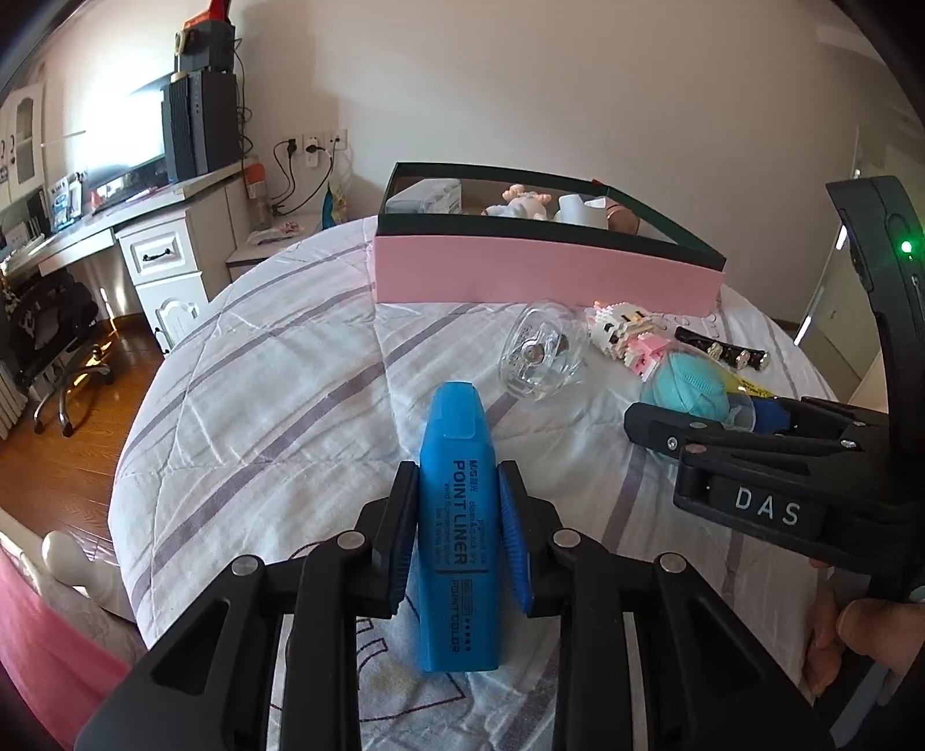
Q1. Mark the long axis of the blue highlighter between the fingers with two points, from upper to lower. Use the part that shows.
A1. (457,381) and (462,671)

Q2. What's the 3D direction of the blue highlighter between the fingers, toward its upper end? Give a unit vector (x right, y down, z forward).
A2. [-0.02, -0.80, 0.60]

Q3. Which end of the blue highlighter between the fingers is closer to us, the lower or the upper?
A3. lower

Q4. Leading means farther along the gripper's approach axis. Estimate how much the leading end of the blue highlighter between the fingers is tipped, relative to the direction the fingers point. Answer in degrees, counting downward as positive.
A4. -39

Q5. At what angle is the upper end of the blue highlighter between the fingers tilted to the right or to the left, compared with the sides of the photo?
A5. 1° left

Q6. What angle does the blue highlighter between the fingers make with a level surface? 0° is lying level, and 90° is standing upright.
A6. 12°

